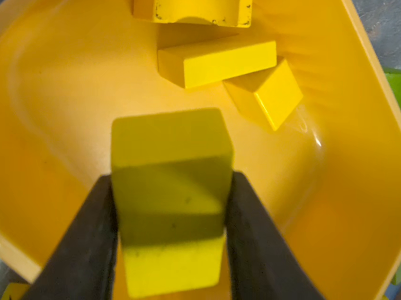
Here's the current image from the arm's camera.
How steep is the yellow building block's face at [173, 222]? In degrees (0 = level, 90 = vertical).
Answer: 22°
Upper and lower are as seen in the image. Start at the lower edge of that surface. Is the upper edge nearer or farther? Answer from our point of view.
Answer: nearer
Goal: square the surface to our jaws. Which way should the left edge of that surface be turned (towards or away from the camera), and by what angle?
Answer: turn it 8° away from the camera
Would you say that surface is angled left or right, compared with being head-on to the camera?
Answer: right
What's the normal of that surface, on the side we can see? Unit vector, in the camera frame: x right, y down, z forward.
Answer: [0.22, 0.63, -0.74]
